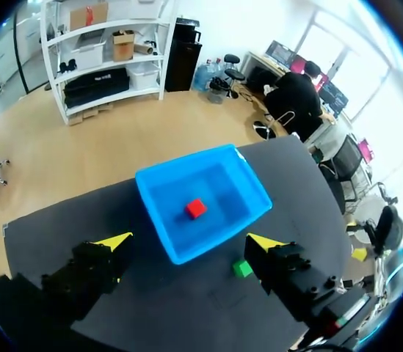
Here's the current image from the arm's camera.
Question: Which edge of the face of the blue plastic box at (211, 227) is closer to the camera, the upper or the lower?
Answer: Lower

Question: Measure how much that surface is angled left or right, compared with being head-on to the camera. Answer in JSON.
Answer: {"direction": "right", "degrees": 21}

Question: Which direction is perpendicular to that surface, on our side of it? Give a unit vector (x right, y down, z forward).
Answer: [0.29, -0.47, -0.83]

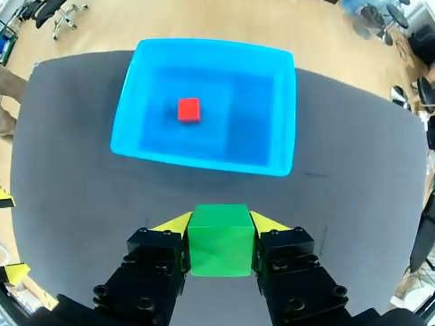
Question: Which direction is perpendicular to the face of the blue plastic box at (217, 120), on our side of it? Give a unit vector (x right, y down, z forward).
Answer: [-0.02, -0.01, -1.00]

